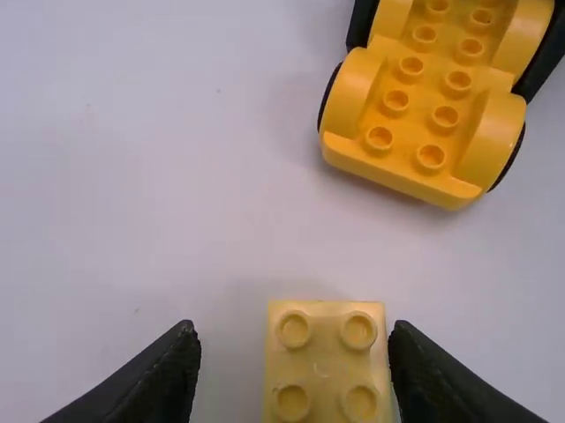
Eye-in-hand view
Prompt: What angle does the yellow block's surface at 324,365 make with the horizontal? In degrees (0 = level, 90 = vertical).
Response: 2°

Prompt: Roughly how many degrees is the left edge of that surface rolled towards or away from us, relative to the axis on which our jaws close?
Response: 2° away

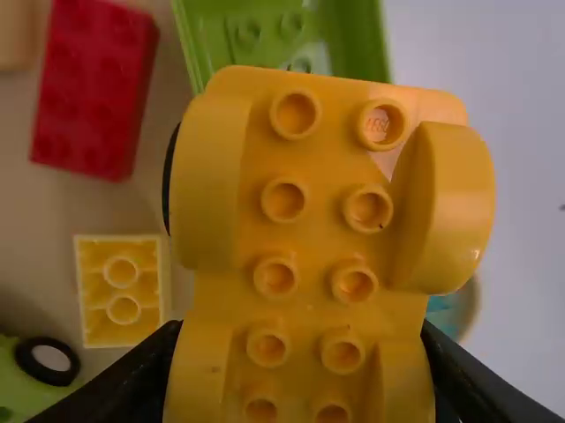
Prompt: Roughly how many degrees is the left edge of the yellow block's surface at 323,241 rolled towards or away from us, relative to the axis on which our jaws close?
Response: 1° towards

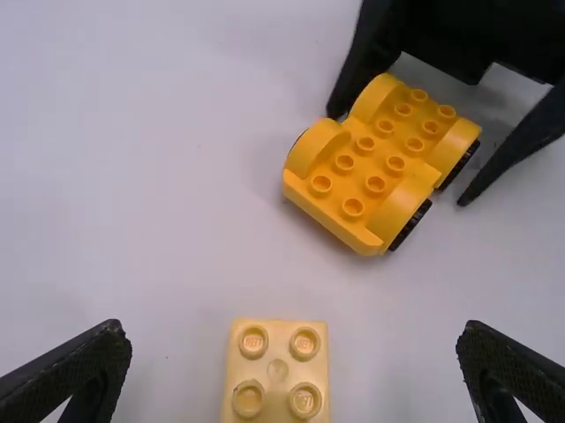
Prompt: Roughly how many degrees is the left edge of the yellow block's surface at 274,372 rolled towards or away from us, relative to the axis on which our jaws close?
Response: 6° towards

